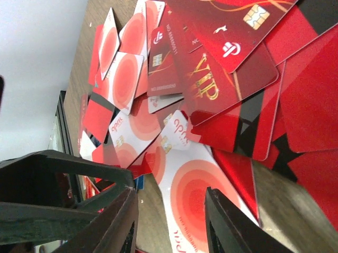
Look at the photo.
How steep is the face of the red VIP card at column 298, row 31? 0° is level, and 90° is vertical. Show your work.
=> Normal (right, down, forward): [-0.74, -0.03, -0.67]
Up: [-0.76, 0.02, -0.64]
Result: 3 degrees.
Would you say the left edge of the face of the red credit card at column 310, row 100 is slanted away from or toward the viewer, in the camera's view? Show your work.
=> Normal (right, down, forward): [-0.77, -0.02, -0.63]
Result: Away.
